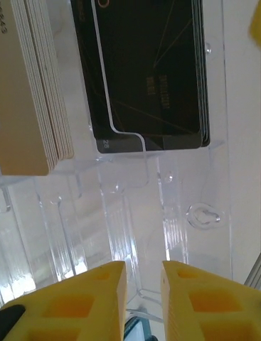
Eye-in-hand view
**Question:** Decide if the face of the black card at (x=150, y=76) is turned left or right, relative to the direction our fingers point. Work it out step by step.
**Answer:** Normal (right, down, forward): [-0.38, 0.27, -0.89]
Fingers: [0.03, -0.43, 0.90]
Result: Left.

